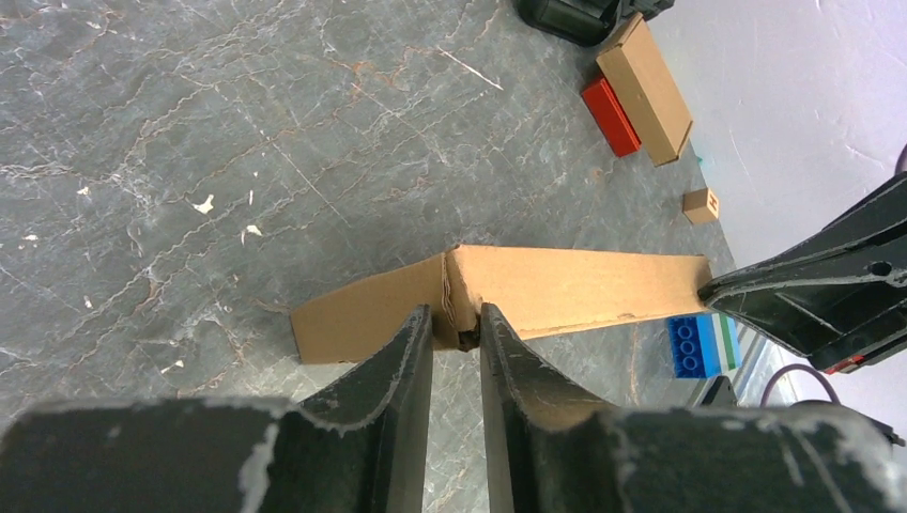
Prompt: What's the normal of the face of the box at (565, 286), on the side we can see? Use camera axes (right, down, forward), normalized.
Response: x=0.61, y=-0.33, z=-0.72

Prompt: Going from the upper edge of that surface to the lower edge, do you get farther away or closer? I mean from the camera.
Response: closer

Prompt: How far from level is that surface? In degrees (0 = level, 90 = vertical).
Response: 9 deg

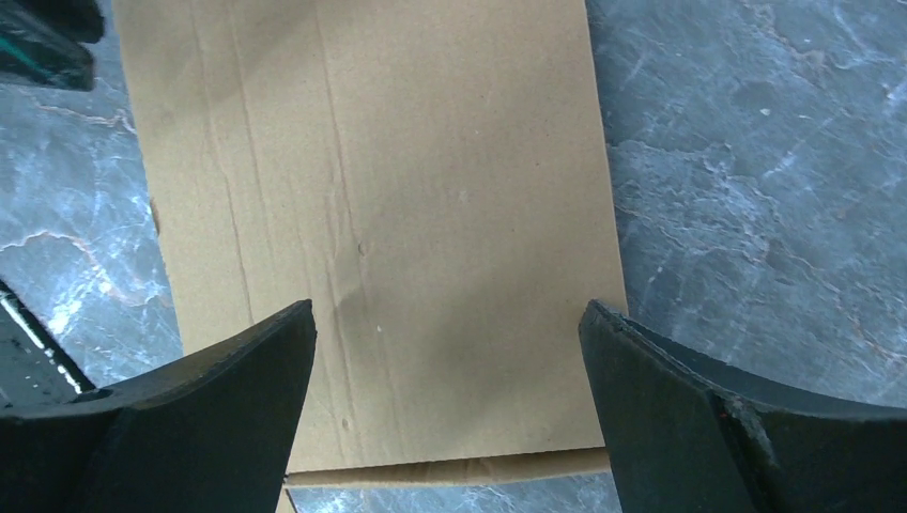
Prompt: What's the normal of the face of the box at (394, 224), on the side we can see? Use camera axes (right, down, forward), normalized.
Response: x=-0.15, y=0.08, z=-0.99

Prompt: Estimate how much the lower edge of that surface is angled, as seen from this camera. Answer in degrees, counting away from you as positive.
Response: 1

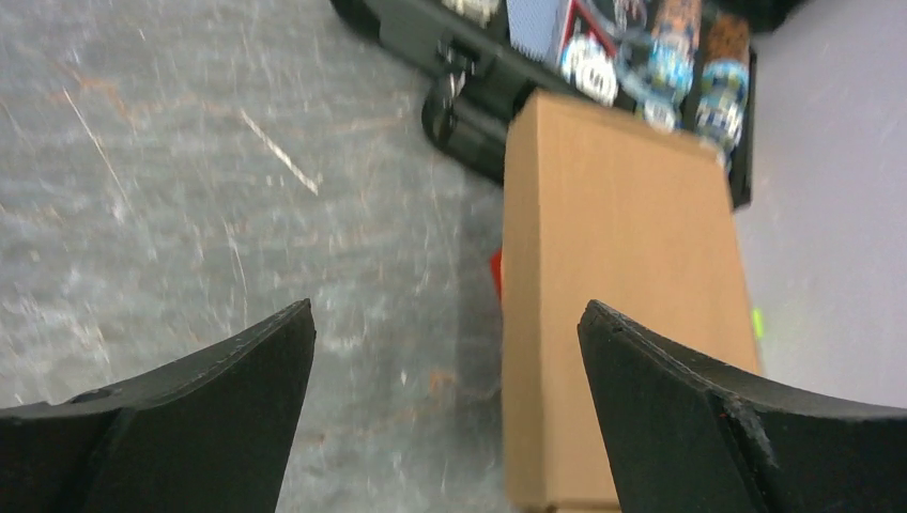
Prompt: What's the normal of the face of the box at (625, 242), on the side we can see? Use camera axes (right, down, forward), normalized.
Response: x=0.37, y=-0.36, z=-0.86

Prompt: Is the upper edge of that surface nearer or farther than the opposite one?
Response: farther

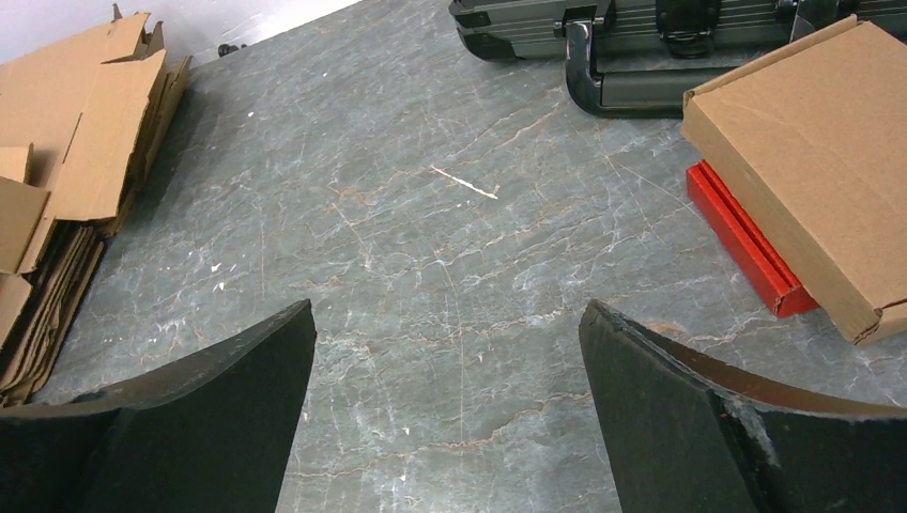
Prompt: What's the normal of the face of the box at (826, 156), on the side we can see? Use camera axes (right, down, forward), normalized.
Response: x=-0.38, y=-0.48, z=-0.79

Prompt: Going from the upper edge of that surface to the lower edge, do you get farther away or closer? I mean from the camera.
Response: closer

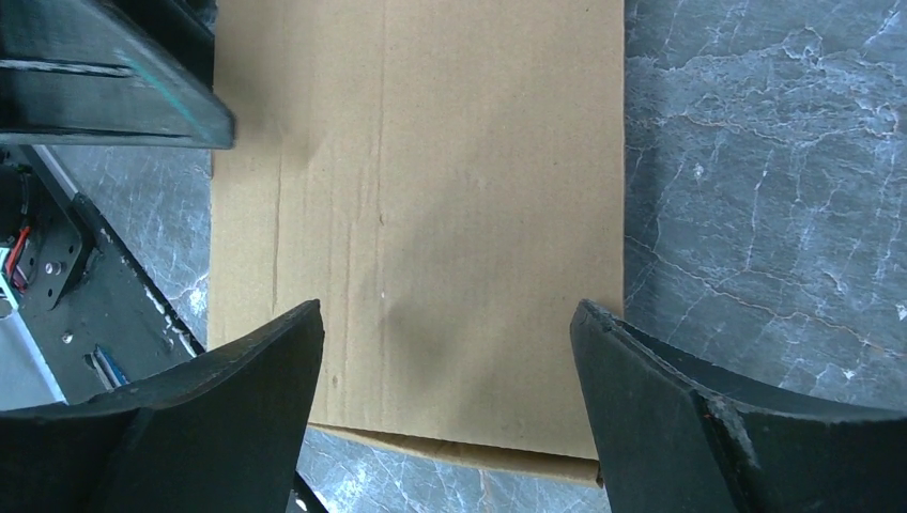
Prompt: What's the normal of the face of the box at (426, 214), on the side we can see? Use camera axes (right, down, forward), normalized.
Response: x=-0.30, y=-0.06, z=-0.95

